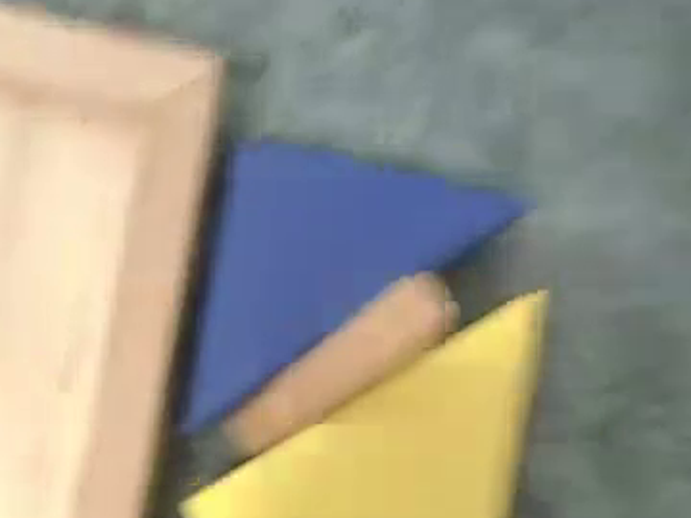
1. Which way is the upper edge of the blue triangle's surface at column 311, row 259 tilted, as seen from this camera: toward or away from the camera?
Away.
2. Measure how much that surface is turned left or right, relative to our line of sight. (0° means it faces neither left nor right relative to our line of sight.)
0°.
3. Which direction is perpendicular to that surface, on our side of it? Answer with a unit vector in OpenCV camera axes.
x=0.03, y=-0.16, z=-0.99
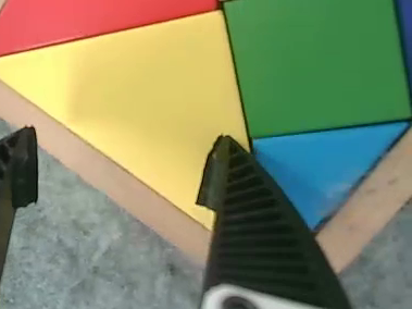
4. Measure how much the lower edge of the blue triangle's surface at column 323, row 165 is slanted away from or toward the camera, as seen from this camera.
19° away.
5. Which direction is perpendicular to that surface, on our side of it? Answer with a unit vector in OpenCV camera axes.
x=-0.08, y=0.31, z=-0.95
